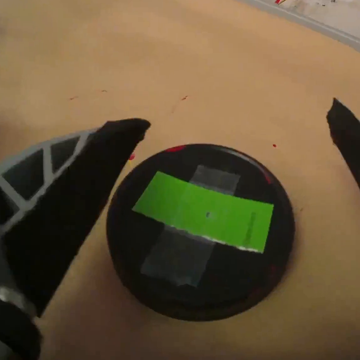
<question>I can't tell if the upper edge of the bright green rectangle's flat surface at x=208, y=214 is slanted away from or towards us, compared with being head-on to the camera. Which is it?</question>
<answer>Away from us.</answer>
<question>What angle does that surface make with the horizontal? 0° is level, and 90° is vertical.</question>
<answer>1 deg.</answer>
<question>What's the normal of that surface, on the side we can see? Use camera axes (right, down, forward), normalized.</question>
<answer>(-0.04, -0.63, -0.77)</answer>
